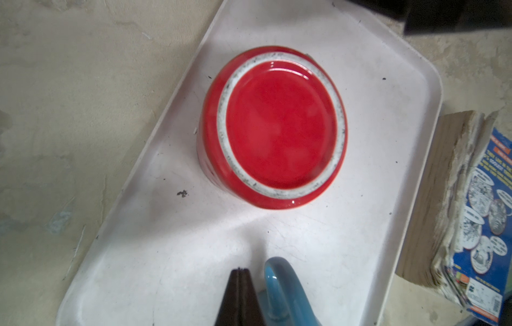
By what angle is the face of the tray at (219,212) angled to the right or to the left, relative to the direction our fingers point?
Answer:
Right by 14°
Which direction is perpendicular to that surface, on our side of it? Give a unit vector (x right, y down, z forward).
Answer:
[0.30, -0.03, -0.95]
